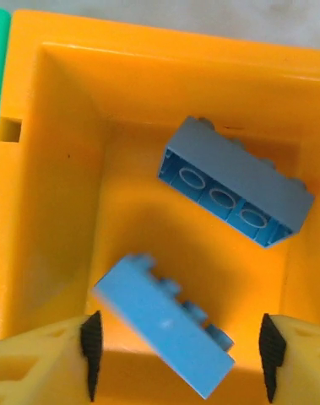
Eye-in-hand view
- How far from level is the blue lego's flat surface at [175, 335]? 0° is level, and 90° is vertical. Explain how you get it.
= Normal (right, down, forward): [-0.11, -0.04, -0.99]
Up: [-0.08, -0.01, -1.00]
Result: 2°.
